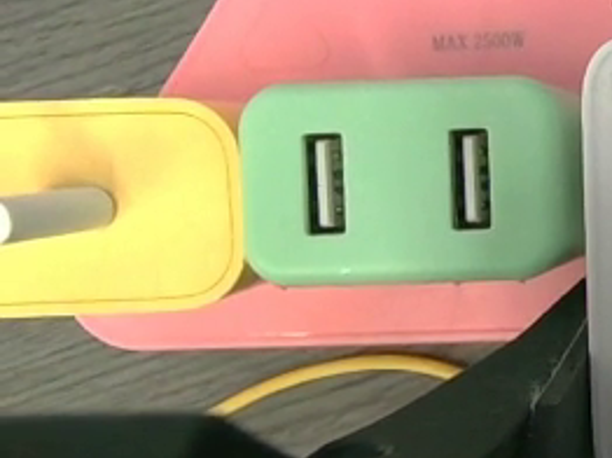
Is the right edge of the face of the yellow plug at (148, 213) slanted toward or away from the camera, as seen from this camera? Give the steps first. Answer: Normal (right, down, forward): (-0.43, 0.08, -0.90)
Result: toward the camera
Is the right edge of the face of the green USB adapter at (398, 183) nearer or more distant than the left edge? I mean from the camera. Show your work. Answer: Normal (right, down, forward): (-0.42, 0.02, -0.91)
Result: nearer
